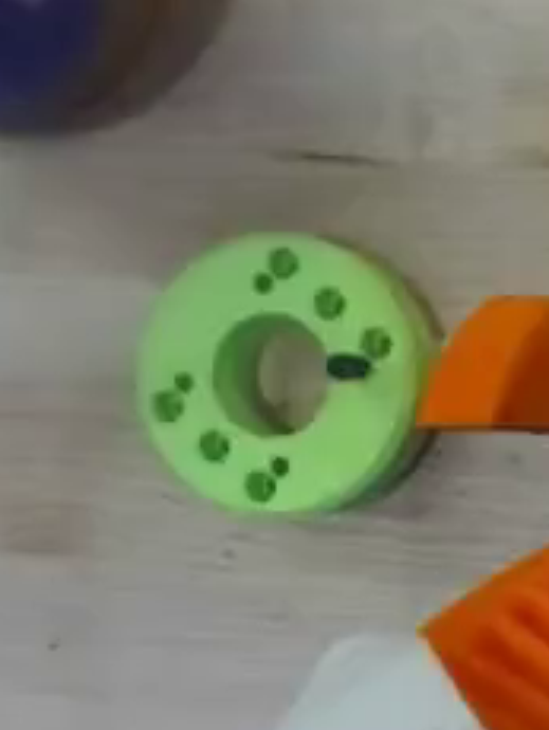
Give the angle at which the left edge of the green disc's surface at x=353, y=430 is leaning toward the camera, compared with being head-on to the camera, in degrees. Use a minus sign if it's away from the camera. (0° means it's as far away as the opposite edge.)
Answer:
-30
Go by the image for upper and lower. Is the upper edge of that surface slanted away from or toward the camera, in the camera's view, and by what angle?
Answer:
1 deg away.
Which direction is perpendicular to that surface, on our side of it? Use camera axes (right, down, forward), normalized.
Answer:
[-0.55, -0.06, -0.84]
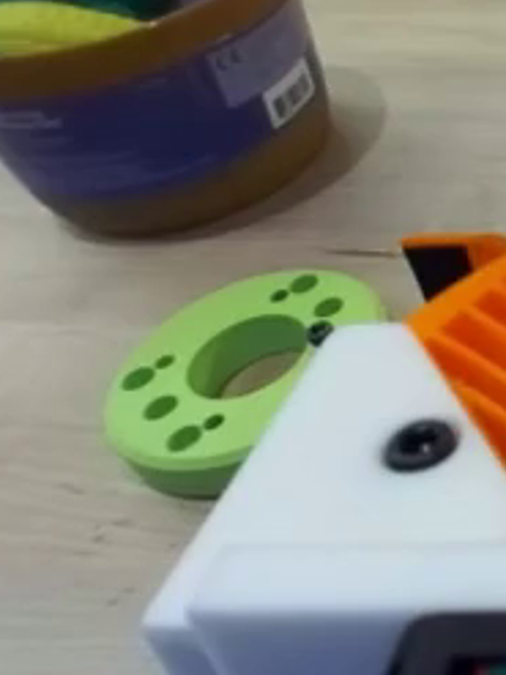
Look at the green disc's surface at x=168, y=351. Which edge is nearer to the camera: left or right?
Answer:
Right.
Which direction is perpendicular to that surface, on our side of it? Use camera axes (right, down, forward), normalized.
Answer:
[-0.38, -0.68, -0.63]
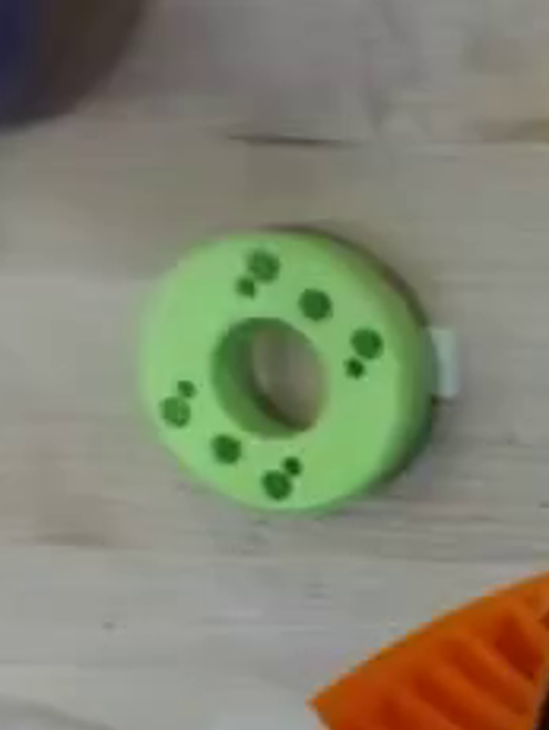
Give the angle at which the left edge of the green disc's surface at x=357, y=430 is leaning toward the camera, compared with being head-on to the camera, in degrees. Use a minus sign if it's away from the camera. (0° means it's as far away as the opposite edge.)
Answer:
-27
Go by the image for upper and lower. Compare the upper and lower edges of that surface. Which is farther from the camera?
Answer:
Lower.
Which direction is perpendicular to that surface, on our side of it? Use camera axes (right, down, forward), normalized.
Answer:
[-0.50, 0.13, -0.85]
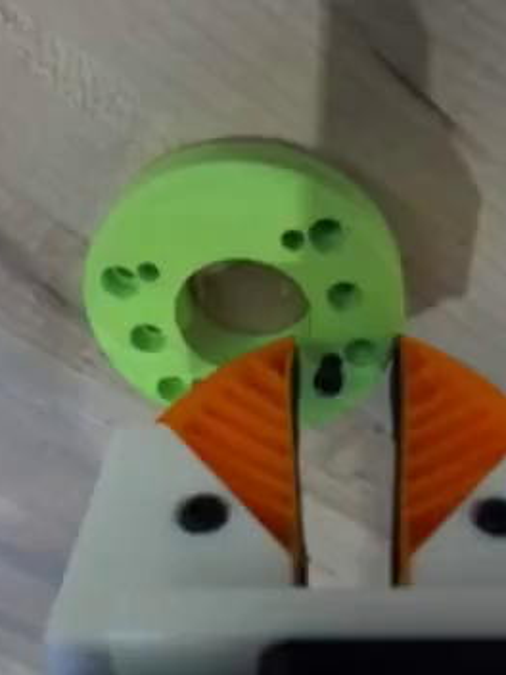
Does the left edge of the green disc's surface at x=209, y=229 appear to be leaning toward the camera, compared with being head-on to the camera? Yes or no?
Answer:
No.
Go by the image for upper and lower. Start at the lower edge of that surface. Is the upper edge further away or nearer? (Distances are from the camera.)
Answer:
Nearer.
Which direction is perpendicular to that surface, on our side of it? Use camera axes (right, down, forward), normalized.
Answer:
[-0.12, 0.57, -0.82]
